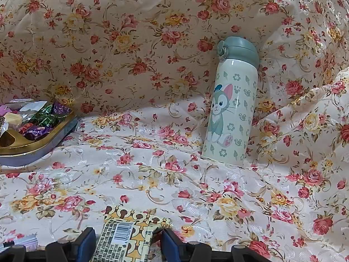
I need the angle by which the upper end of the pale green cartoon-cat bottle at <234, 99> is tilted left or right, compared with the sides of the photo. 9 degrees right.
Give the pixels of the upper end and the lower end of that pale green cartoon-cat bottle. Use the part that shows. <241, 37> and <221, 162>
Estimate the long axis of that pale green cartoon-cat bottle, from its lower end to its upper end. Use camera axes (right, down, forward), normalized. (0.20, -0.98, 0.00)
